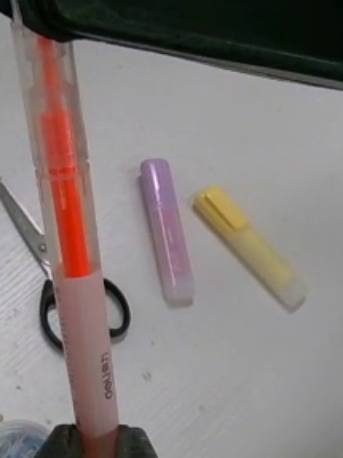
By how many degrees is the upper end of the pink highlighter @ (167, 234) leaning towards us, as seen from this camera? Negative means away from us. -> -19
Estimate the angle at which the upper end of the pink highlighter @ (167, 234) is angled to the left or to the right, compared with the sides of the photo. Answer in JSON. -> {"direction": "left", "degrees": 12}
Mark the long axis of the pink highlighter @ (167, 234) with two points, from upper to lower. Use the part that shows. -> (152, 159) and (182, 306)
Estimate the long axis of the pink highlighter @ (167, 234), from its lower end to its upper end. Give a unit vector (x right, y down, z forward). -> x=-0.20, y=-0.92, z=0.33
